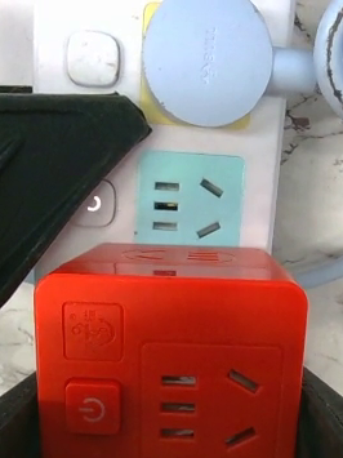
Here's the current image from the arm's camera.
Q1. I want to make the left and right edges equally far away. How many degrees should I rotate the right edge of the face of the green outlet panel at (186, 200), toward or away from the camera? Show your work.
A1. Normal (right, down, forward): [-0.09, 0.11, -0.99]
Result: Turn it away from the camera by 4 degrees

